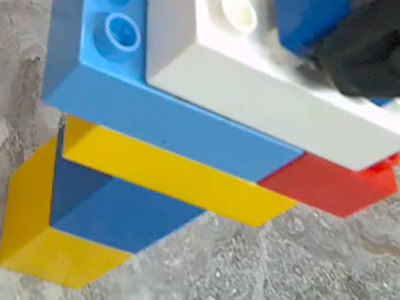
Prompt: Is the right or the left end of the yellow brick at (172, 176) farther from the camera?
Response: the right end

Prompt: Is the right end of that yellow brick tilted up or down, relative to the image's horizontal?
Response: down

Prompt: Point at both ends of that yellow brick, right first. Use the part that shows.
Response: (291, 219) and (61, 135)

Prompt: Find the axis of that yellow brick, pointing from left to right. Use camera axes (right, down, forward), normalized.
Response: (0.93, 0.29, 0.24)

